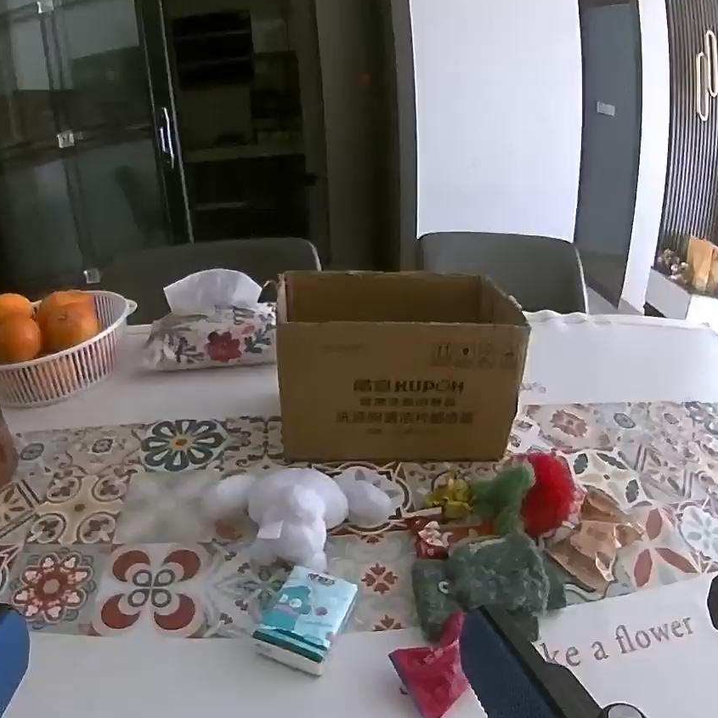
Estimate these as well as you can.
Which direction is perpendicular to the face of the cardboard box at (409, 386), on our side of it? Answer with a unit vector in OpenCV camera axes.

[0.07, 0.48, -0.88]

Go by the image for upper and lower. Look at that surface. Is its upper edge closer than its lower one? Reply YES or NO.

YES

